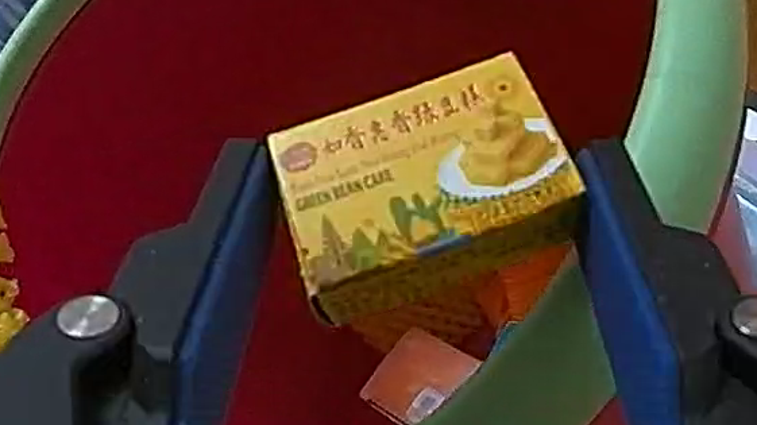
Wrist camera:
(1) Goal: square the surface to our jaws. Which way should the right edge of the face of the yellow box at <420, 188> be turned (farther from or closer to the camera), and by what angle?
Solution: turn it 8 deg farther from the camera
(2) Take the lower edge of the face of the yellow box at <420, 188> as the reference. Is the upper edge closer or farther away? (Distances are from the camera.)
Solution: farther away
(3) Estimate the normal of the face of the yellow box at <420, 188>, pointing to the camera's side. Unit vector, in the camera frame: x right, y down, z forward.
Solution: x=-0.17, y=-0.34, z=-0.92
